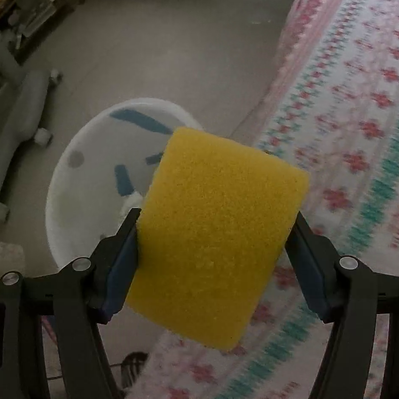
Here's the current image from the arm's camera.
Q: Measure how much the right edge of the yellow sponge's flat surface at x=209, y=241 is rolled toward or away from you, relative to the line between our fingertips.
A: 7 degrees toward.
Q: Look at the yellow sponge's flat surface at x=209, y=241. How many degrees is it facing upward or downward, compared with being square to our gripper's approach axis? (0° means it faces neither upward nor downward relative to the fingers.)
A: 25 degrees up.
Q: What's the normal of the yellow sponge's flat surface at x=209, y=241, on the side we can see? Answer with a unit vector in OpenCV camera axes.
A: x=-0.17, y=0.02, z=-0.98
